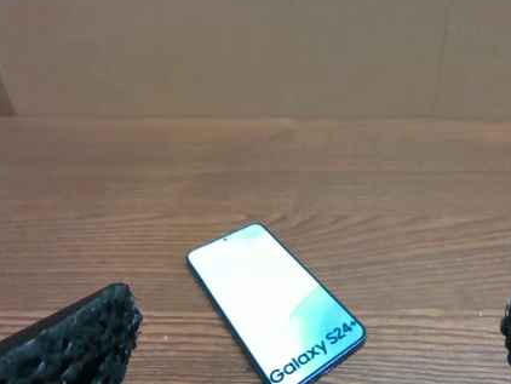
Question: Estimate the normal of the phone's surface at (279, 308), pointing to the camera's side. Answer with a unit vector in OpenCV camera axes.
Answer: x=-0.12, y=-0.80, z=-0.58

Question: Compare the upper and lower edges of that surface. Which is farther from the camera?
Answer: The upper edge.

